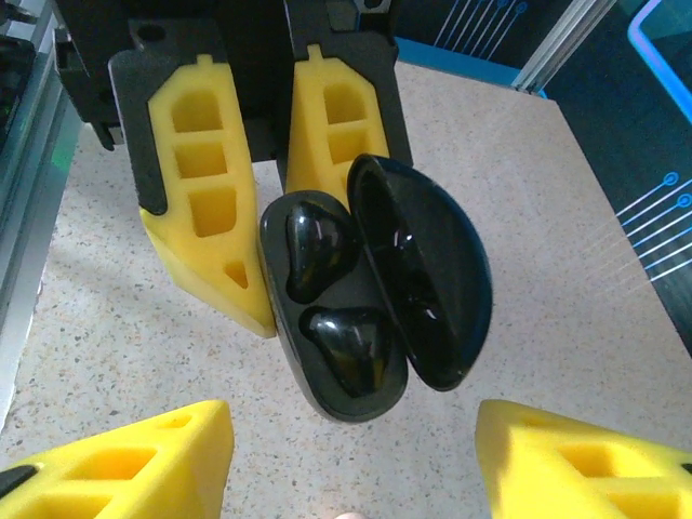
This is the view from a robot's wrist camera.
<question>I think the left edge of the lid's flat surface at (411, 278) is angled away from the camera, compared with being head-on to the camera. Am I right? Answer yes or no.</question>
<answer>yes</answer>
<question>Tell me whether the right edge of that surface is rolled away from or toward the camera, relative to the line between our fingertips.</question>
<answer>toward</answer>
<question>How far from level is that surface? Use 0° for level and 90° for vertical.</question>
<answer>86°</answer>
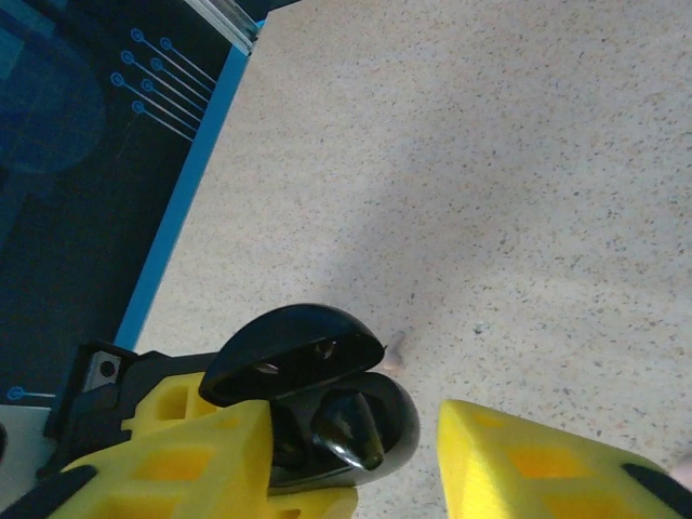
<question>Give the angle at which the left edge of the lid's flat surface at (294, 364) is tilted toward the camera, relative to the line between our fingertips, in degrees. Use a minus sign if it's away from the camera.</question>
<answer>6</answer>
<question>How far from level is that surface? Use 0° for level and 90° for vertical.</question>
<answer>73°</answer>
